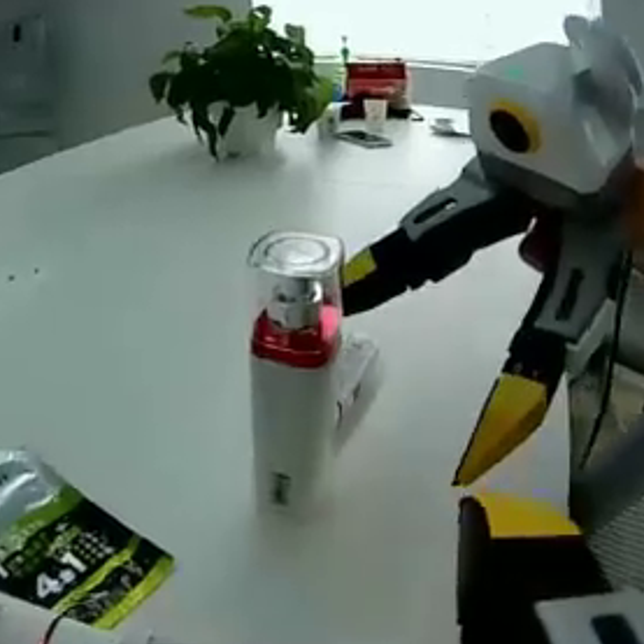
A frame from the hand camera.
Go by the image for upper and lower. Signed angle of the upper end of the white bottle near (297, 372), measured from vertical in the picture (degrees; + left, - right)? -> -3
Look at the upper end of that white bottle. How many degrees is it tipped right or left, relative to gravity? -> 1 degree right
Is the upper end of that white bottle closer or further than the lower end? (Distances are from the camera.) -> closer
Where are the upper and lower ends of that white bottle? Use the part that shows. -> (301, 233) and (287, 510)
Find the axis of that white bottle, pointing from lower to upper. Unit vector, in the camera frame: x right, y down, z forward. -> [0.05, -0.88, -0.47]
